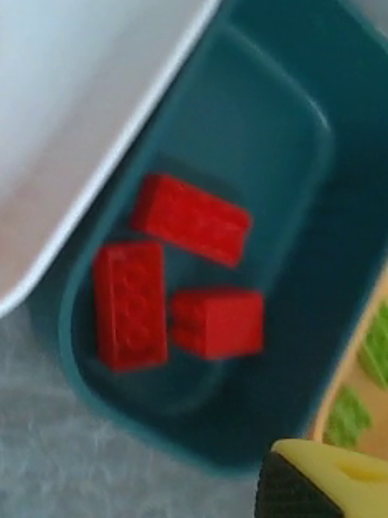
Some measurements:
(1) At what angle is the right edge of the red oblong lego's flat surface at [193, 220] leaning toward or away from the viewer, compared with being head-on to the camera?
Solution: Away by 35 degrees.
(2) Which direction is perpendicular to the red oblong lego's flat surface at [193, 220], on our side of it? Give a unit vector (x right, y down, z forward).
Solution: x=0.57, y=0.14, z=-0.81
